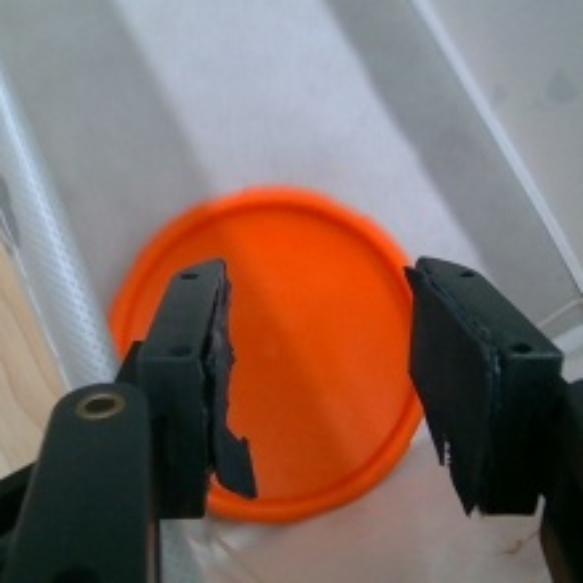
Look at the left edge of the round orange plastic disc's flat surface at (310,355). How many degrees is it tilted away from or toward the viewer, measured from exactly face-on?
11 degrees toward the viewer
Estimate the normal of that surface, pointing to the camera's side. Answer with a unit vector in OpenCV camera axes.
[0.16, -0.22, -0.96]
